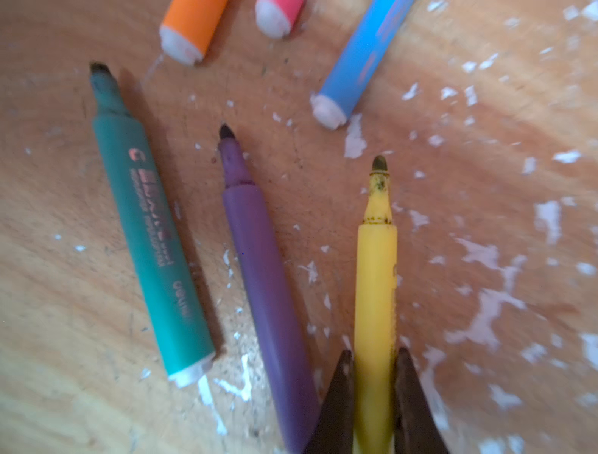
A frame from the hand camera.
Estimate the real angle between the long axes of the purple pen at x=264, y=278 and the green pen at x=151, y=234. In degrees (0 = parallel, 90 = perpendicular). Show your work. Ends: upper x=224, y=124; lower x=309, y=447
Axis, lower to upper (right, down, forward): (-0.27, -0.96, 0.11)
Other ends: upper x=98, y=62; lower x=198, y=380
Other axis, lower to upper: (-0.34, -0.93, 0.12)
Result: 4 degrees
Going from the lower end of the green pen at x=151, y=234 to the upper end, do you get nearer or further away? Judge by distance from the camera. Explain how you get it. Ends: upper x=98, y=62; lower x=198, y=380
Axis, lower to upper (right, down, forward): (-0.34, -0.93, 0.12)
Result: Further away
